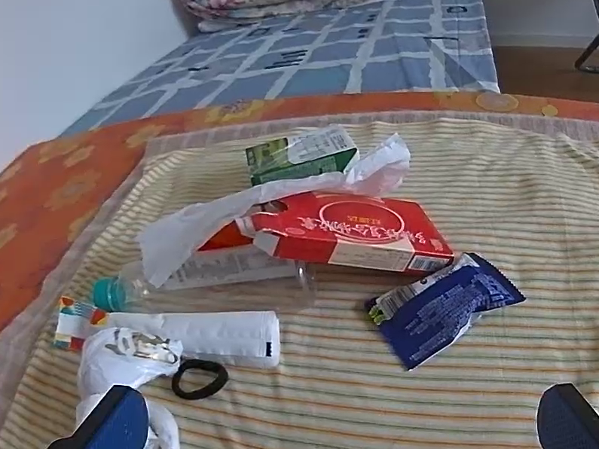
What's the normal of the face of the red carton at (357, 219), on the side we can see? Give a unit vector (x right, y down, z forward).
(0.28, -0.81, -0.52)
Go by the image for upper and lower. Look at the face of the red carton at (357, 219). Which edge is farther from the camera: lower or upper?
Upper
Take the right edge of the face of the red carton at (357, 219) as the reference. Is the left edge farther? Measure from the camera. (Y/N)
N
